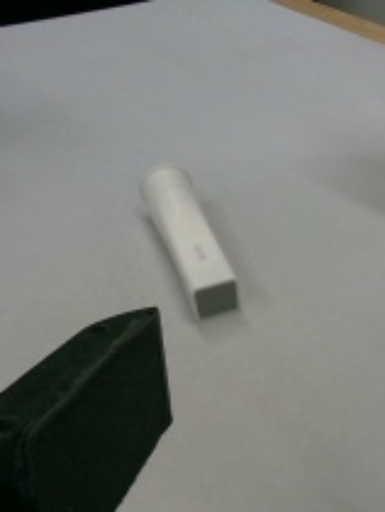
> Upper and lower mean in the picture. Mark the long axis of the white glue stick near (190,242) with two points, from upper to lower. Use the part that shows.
(155,168) and (223,313)
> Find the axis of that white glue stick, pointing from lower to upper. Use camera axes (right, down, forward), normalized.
[-0.28, -0.64, 0.71]
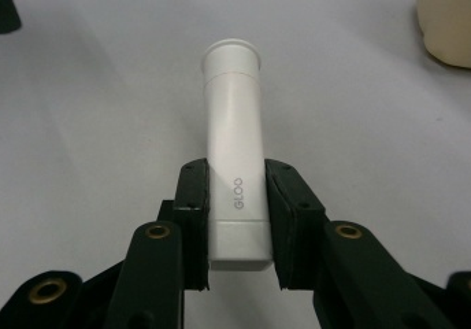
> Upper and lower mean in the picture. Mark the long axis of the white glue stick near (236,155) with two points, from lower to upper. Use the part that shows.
(238,269) and (234,38)
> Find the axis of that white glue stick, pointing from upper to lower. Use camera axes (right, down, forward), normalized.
[0.02, 0.91, -0.40]
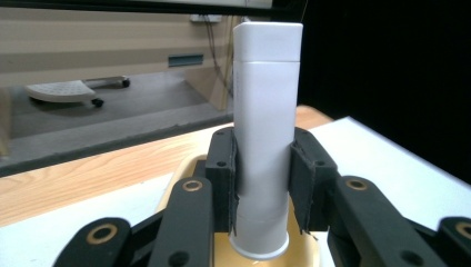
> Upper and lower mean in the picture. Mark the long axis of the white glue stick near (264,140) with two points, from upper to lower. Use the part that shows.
(268,22) and (259,260)
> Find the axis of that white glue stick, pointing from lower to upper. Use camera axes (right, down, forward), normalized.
[0.01, -0.98, -0.22]
